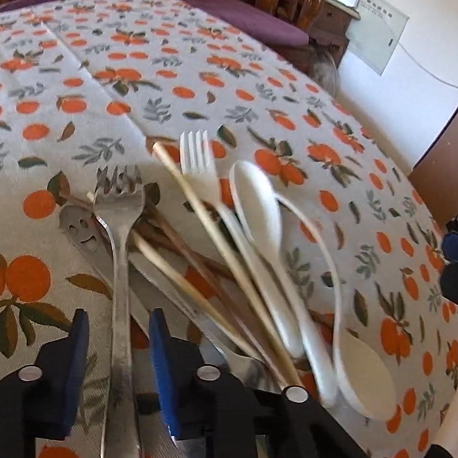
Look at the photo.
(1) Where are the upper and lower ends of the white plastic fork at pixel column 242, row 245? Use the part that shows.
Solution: column 177, row 136 and column 295, row 360
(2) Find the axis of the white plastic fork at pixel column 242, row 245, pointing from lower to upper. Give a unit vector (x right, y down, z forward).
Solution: (-0.45, -0.81, 0.39)
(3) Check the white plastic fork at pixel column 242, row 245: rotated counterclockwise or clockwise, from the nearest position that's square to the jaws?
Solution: CCW.
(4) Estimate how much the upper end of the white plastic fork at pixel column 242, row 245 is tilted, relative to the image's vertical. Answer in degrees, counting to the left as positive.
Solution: 28
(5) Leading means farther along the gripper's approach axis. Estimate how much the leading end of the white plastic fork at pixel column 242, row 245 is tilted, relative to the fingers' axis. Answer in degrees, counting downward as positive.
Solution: -44
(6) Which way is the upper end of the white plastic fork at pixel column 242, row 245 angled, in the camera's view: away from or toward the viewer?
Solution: Away.
